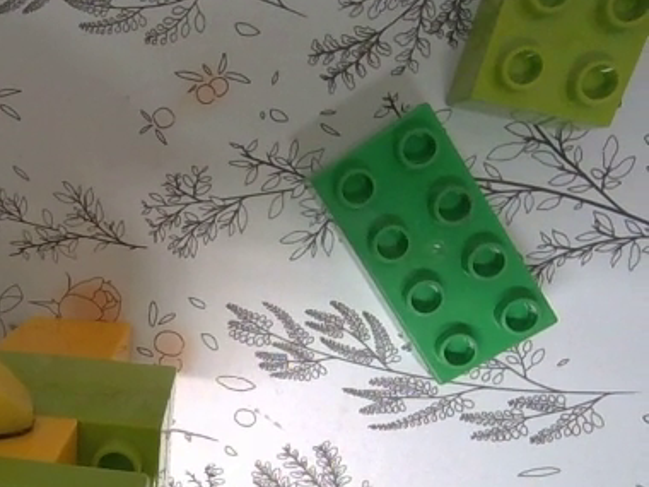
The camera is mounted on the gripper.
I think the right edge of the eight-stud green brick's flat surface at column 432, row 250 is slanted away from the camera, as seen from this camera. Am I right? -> Yes.
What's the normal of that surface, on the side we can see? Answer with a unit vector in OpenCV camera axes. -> (0.15, 0.10, -0.98)
